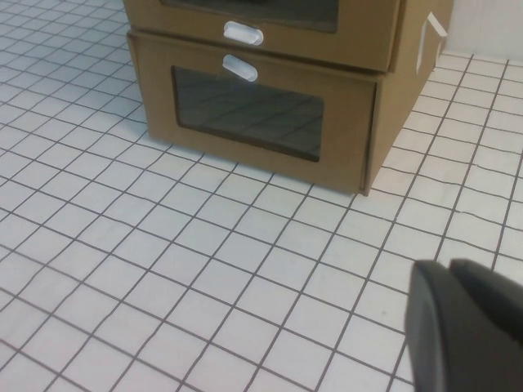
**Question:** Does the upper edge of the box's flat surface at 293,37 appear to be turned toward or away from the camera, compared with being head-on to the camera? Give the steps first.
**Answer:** Normal (right, down, forward): [-0.43, 0.64, -0.64]
Result: Toward.

